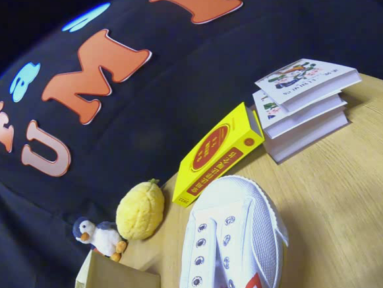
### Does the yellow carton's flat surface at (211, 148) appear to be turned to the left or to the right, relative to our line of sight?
left

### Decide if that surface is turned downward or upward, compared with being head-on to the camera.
up

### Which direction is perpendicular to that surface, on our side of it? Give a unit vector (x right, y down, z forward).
x=-0.82, y=-0.52, z=-0.22

